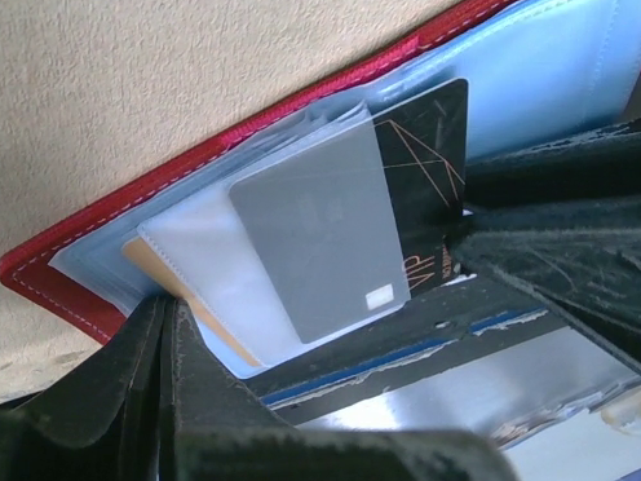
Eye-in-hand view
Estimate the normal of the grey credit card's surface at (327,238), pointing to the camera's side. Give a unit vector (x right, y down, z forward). (0.39, 0.71, -0.58)
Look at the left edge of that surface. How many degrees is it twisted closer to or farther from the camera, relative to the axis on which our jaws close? 14 deg closer to the camera
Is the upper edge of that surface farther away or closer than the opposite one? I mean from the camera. closer
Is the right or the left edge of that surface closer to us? the left edge
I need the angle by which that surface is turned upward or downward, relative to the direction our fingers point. 3 deg upward
